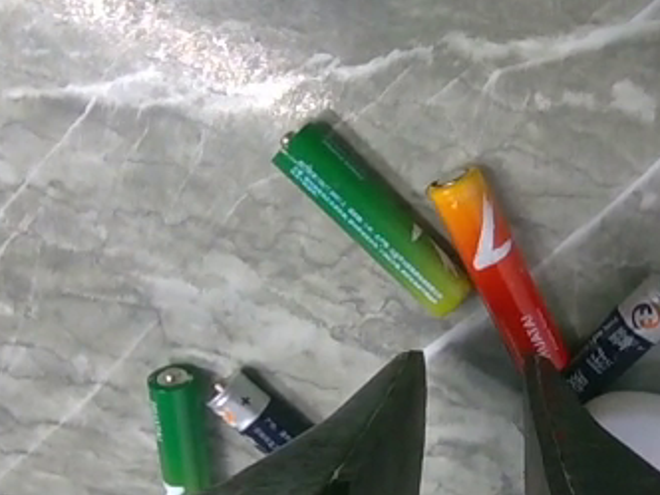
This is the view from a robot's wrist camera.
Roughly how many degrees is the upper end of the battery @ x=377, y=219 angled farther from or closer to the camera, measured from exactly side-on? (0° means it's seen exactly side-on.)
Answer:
Closer to the camera by 5 deg
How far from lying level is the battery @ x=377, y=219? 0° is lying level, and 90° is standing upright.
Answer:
2 deg
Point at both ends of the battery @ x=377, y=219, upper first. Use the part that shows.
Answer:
x=292, y=131 and x=459, y=304
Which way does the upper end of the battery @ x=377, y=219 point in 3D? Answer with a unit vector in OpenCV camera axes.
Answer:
x=-0.70, y=-0.71, z=-0.08
